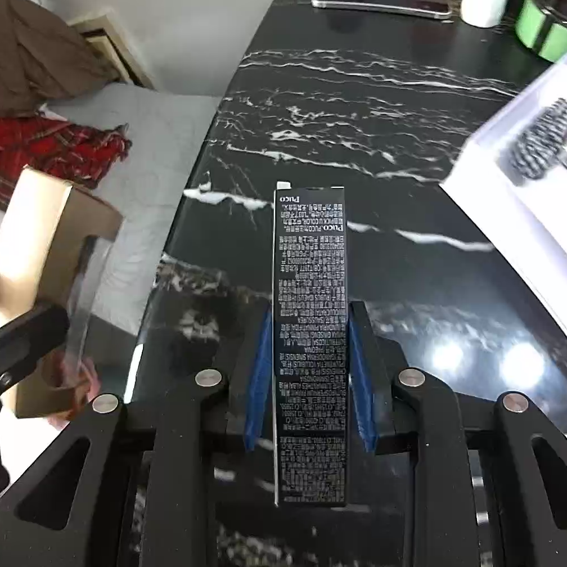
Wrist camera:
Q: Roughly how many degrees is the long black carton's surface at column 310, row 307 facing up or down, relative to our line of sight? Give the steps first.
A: Normal (right, down, forward): x=-0.12, y=-0.08, z=-0.99
Result: Up by 1°
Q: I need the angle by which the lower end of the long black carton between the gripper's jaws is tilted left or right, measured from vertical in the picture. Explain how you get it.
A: Ends: lower column 309, row 507; upper column 311, row 186
Result: 0°
